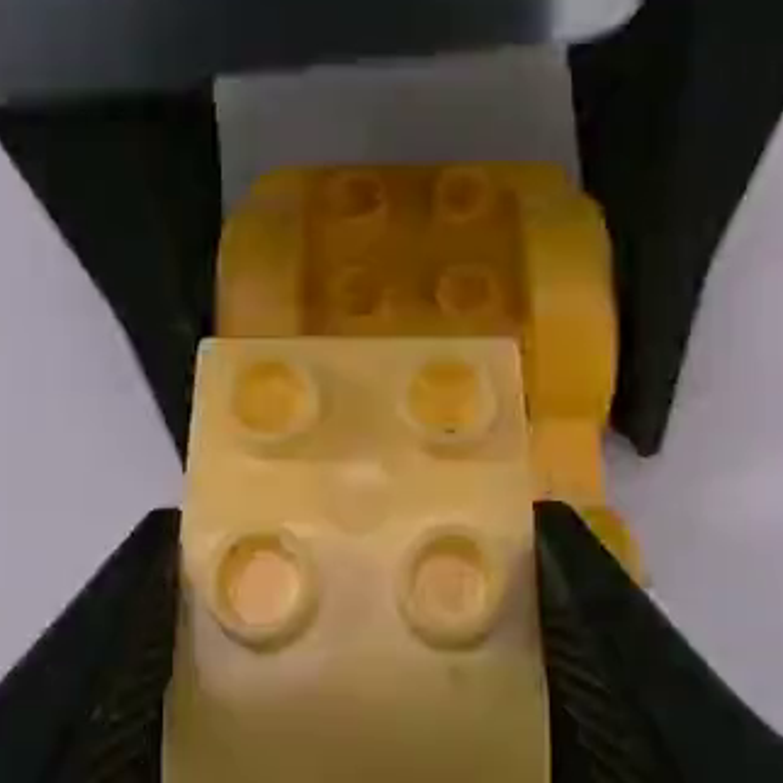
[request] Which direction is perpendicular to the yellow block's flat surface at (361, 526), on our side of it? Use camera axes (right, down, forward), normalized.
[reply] [0.00, -0.34, -0.94]
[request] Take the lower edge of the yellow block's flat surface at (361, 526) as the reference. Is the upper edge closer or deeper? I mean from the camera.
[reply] Deeper
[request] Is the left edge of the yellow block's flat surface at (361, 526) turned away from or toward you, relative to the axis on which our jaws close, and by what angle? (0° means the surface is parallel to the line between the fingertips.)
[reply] Away from me by 1°
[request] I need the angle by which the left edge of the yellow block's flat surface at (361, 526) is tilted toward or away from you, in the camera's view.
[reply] Away from me by 2°
